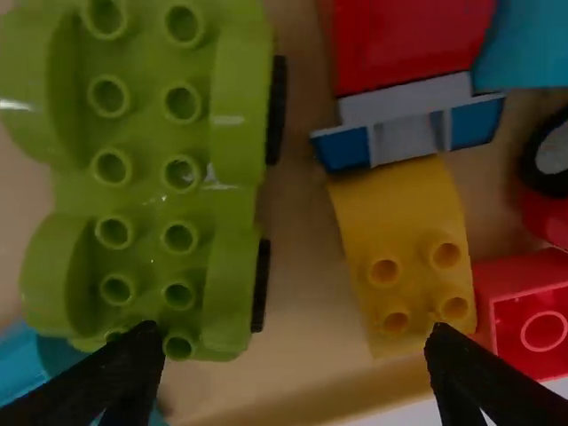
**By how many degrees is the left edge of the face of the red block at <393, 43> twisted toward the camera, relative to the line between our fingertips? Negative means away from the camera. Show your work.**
Normal (right, down, forward): (-0.02, 0.56, -0.83)
Line between the fingertips: (1.00, -0.01, -0.03)
Result: 0

